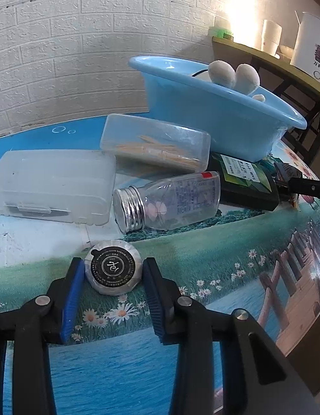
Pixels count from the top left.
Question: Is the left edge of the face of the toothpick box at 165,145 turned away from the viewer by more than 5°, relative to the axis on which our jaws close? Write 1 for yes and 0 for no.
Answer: 1

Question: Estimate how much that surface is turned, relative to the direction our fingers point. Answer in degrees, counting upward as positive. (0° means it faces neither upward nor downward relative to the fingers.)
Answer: 6

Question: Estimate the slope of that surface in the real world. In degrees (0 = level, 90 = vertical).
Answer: 50°

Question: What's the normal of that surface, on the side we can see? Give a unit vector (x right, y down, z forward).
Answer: (0.01, 0.13, -0.99)

